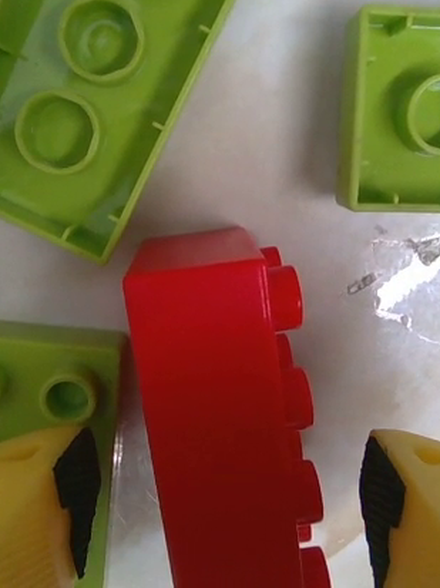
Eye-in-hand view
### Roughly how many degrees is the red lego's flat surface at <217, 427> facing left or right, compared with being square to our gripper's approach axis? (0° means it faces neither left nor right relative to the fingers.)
2 deg right

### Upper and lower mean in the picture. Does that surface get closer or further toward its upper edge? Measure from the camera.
Closer

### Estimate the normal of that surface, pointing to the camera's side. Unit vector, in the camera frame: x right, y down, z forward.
x=0.02, y=0.25, z=-0.97

